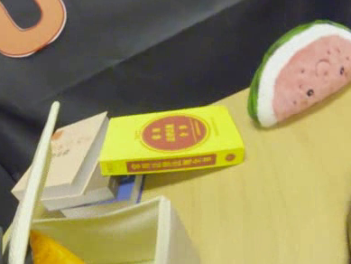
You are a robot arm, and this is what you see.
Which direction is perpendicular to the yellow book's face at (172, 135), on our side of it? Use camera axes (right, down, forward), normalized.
[-0.05, -0.80, -0.60]
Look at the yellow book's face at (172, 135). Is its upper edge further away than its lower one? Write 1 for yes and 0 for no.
1
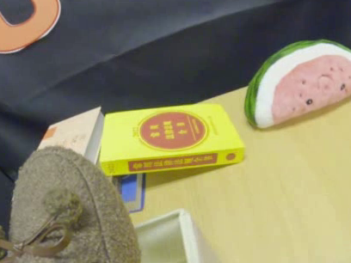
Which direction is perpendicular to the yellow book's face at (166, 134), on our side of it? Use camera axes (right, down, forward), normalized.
[0.01, -0.78, -0.63]
